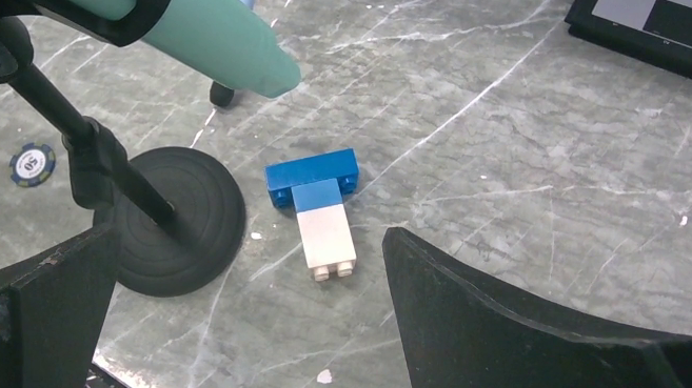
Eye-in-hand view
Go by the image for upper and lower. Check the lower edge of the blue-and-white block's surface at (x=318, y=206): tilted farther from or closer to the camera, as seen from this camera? Closer to the camera.
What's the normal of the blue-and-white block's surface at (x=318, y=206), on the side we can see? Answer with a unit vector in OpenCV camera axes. (0.03, -0.34, -0.94)
